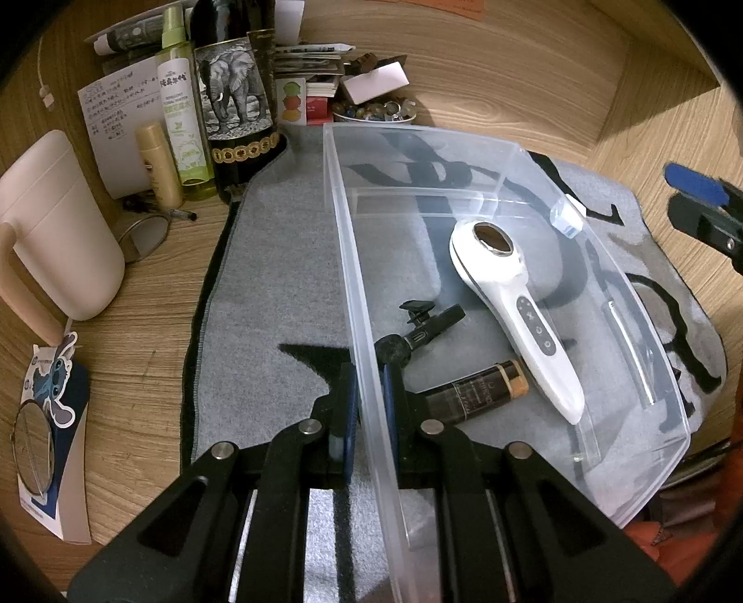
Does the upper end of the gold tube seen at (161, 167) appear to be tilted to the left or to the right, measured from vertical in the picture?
Left.
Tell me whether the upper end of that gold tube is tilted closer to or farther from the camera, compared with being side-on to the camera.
Closer.
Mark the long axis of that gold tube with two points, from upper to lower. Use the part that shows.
(152, 123) and (174, 211)
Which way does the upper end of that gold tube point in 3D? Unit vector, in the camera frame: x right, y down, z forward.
(0.12, -0.62, -0.77)
